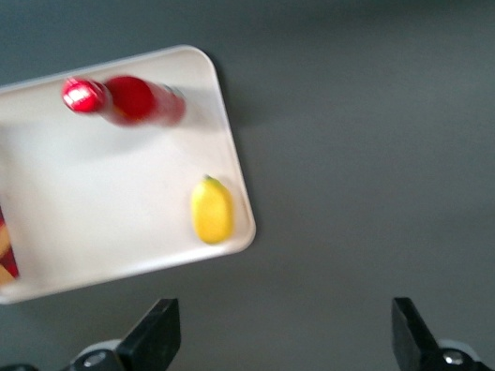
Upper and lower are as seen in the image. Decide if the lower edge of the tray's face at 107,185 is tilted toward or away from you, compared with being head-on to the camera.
Away from me
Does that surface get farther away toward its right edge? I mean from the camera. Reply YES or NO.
NO
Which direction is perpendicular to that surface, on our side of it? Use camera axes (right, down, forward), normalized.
x=-0.10, y=0.16, z=-0.98
